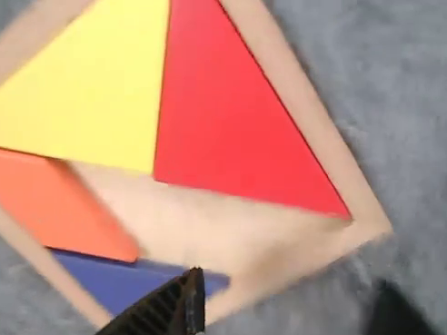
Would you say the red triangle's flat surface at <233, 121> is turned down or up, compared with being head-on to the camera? down
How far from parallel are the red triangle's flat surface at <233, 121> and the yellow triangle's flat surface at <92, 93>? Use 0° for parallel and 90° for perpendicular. 1 degree
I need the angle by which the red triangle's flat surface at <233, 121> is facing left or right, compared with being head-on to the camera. 3 degrees left
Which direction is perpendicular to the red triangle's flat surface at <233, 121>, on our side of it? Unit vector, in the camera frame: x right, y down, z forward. [-0.07, 0.32, -0.94]
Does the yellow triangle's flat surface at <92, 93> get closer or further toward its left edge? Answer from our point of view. further
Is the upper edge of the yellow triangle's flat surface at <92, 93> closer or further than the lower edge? closer
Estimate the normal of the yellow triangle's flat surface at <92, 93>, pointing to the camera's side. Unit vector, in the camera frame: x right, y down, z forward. [-0.08, 0.33, -0.94]
